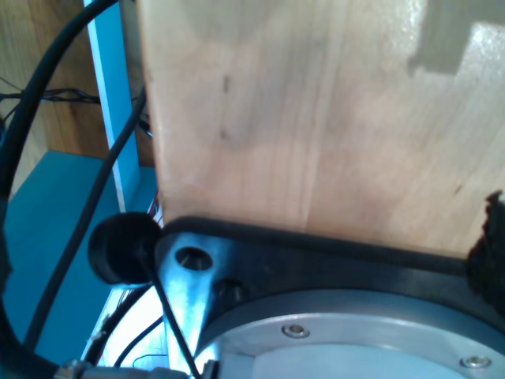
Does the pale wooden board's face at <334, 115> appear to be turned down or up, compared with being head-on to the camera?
Down.
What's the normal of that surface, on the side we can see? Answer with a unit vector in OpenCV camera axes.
(-0.16, 0.67, -0.73)
